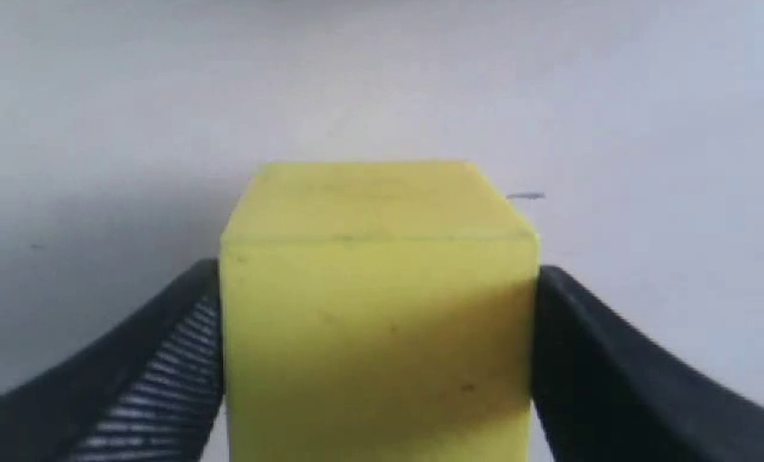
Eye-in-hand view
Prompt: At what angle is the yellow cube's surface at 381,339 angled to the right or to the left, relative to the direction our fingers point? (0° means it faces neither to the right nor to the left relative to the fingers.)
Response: 4° right

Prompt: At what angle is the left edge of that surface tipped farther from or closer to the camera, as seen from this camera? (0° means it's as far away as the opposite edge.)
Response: 5° closer

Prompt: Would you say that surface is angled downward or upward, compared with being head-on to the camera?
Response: Down

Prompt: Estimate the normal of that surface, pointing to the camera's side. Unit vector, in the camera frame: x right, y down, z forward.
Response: [0.08, 0.34, -0.94]

